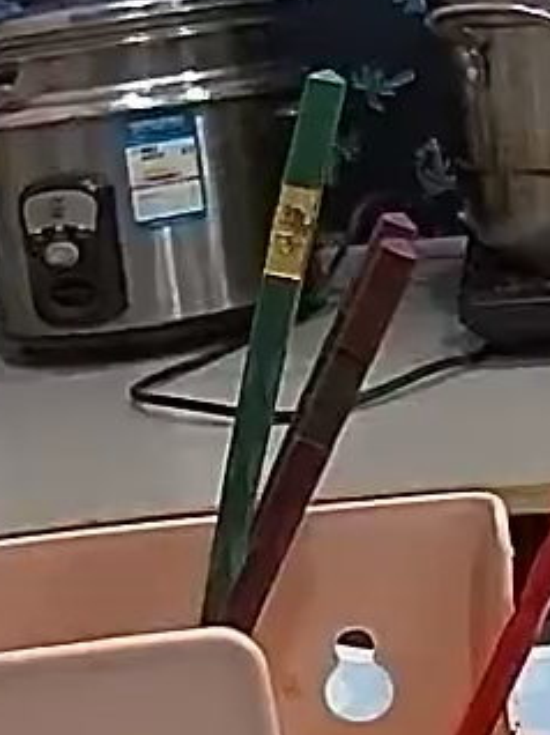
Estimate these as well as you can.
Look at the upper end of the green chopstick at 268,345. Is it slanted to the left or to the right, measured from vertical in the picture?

Right

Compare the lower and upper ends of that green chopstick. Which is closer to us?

Upper

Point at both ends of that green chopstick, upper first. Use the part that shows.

330,70 and 214,623

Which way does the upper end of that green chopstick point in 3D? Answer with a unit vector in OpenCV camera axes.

[0.19, -0.96, -0.21]

